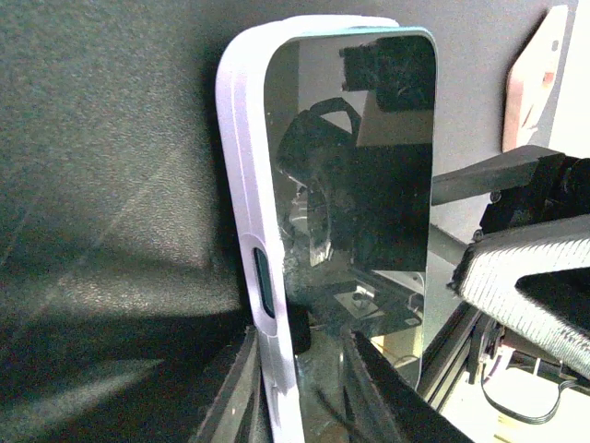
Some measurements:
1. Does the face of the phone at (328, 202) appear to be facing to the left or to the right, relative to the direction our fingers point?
to the right
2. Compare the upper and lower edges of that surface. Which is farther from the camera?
the lower edge
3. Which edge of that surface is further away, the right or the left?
the right edge
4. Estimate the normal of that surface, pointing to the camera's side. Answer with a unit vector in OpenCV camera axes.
(0.63, 0.25, -0.74)
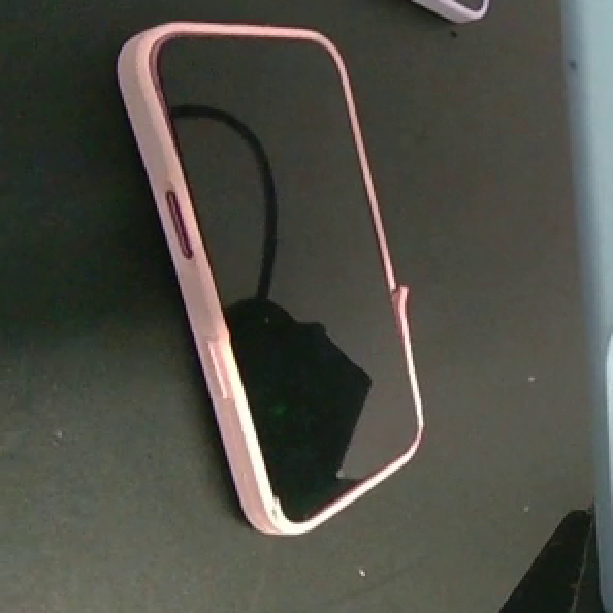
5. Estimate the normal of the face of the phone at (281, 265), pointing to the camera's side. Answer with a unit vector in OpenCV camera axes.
(0.71, -0.05, -0.71)
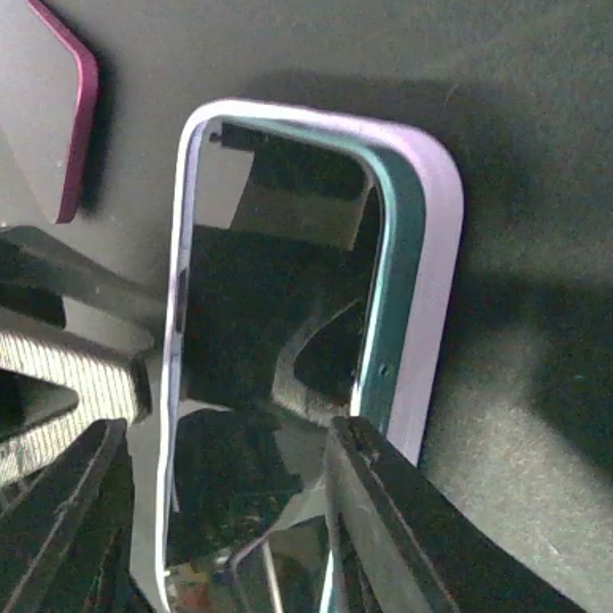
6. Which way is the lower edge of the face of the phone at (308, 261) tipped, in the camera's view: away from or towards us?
away from us
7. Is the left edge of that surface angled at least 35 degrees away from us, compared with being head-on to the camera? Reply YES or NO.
YES
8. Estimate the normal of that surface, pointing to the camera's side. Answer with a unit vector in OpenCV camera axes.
(-0.80, 0.14, -0.59)
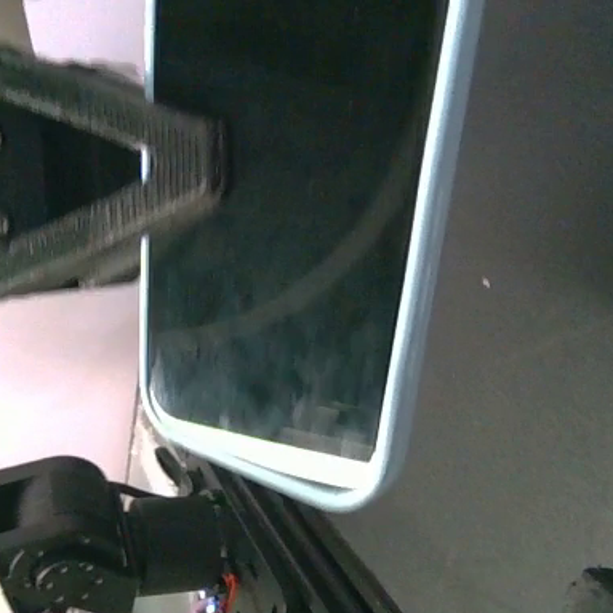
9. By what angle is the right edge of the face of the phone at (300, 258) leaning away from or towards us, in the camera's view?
towards us by 38 degrees
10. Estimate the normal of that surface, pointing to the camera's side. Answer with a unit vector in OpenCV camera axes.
(-0.61, 0.01, -0.79)
